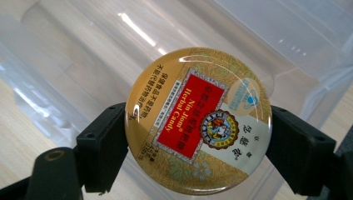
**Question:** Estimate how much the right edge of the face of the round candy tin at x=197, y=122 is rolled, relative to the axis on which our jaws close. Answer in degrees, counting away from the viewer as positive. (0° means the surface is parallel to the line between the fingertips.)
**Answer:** -3

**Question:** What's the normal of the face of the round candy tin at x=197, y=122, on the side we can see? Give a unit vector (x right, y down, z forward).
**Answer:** [-0.04, -0.11, -0.99]

